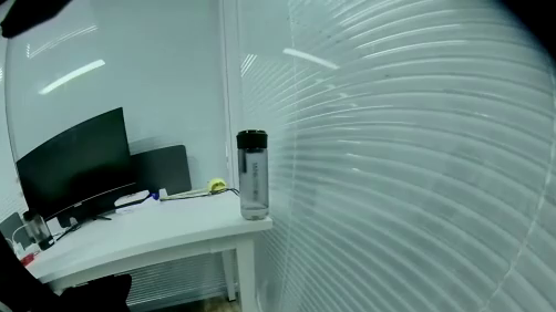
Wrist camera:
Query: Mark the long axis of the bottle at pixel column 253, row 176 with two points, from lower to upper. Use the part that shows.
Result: column 254, row 219 and column 251, row 129
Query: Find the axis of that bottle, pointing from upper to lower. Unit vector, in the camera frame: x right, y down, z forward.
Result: x=-0.01, y=1.00, z=-0.01
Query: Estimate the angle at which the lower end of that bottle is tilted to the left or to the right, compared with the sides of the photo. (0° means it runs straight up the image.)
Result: 2 deg right
